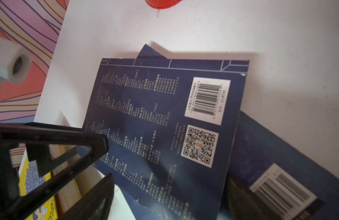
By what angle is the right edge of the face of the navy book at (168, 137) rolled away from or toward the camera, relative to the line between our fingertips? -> Toward by 26°.
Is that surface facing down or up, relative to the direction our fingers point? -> Up.
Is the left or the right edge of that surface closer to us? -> Right.
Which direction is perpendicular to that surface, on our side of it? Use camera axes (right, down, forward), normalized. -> [-0.45, -0.14, -0.88]
